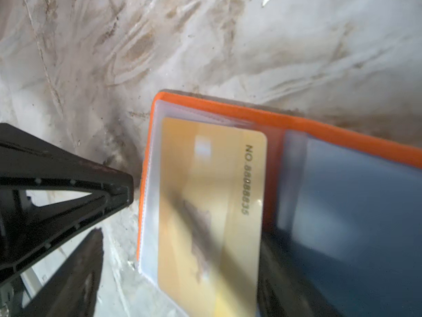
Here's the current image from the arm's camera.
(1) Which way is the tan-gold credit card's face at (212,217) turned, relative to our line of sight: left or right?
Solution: left
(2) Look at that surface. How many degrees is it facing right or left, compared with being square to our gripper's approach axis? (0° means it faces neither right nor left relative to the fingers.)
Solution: left by 40°
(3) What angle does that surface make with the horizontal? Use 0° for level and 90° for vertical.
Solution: 1°
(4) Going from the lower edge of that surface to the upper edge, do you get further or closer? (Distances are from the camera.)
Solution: closer
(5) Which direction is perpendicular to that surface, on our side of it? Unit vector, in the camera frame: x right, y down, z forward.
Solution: x=-0.48, y=0.19, z=-0.85
